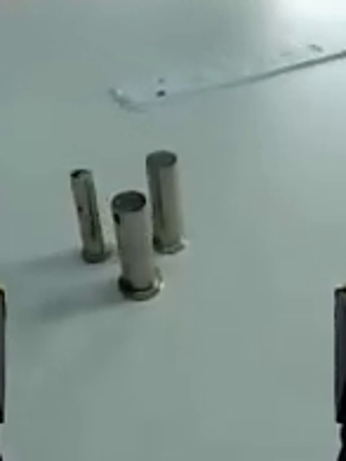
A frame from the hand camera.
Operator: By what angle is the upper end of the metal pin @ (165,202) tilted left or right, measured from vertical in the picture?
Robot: 5 degrees left
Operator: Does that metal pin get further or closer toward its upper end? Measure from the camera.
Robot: closer
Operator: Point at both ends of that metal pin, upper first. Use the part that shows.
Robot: (161,151) and (169,253)
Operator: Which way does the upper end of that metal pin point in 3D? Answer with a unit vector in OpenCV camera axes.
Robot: (-0.06, -0.77, -0.63)
